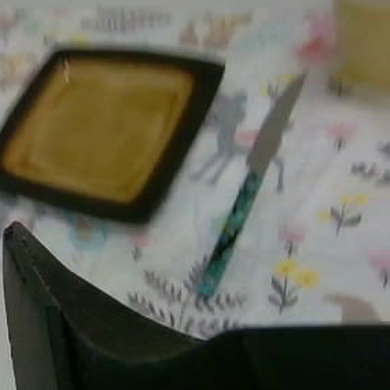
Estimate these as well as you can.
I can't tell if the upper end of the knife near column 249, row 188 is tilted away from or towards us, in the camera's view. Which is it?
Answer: away from us
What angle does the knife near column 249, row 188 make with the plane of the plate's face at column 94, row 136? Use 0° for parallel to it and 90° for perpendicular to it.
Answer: 0 deg
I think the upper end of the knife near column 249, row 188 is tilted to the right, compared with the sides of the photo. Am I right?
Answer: yes
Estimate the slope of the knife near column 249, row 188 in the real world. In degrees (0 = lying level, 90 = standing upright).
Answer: 1 deg
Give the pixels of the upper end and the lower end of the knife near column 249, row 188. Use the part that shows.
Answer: column 297, row 71 and column 203, row 298
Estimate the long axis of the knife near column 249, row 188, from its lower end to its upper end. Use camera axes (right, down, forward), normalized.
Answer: [0.35, -0.81, 0.48]
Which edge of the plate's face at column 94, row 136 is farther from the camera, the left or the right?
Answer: the left edge
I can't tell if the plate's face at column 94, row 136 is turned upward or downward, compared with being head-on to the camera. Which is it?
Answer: upward
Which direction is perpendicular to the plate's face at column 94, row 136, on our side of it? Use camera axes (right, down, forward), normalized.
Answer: [-0.13, -0.54, -0.83]
